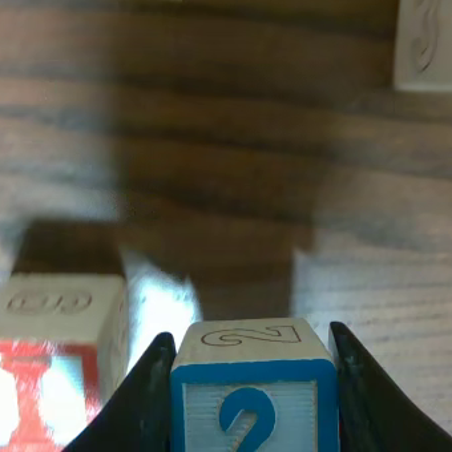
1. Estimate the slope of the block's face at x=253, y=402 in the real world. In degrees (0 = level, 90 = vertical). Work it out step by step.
Normal (right, down, forward): [-0.01, 0.00, -1.00]
Up: [0.04, 0.31, -0.95]
Result: 18 degrees.
